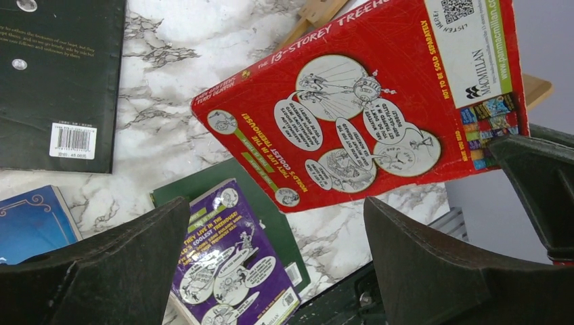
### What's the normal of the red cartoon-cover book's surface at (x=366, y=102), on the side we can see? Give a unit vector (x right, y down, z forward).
[-0.22, 0.68, -0.70]

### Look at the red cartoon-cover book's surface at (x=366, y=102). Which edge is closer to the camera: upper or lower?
the upper edge

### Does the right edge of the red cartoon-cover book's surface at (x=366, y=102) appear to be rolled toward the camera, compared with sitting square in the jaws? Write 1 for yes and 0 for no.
1

